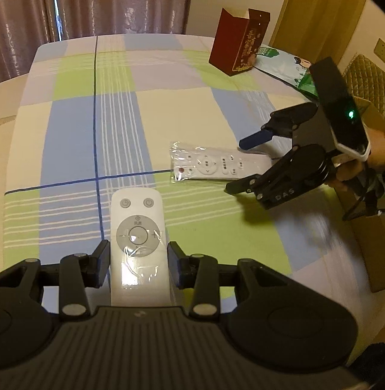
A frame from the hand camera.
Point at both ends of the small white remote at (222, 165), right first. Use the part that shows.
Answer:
(271, 165) and (173, 165)
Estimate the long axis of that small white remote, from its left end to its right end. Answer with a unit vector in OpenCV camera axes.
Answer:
[0.98, -0.03, 0.18]
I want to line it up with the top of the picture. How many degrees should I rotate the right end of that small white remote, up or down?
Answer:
0°
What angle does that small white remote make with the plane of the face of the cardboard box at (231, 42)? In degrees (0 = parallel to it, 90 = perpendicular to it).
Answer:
50°
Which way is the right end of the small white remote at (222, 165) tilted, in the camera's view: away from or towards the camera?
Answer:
away
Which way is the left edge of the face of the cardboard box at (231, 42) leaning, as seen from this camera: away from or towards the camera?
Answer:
away
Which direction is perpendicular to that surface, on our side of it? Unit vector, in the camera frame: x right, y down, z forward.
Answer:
[-0.67, 0.55, -0.50]
